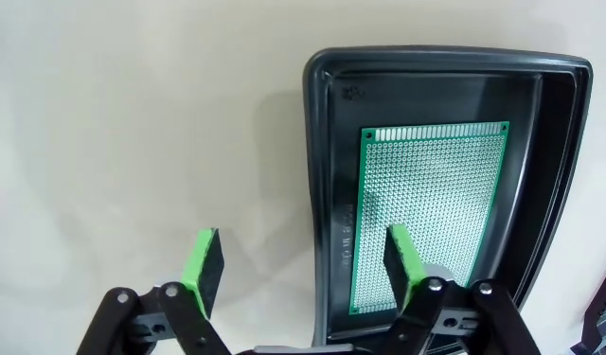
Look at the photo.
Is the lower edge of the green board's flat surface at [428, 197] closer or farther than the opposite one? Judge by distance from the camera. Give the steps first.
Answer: Normal (right, down, forward): [0.10, 0.47, -0.88]
Result: Farther
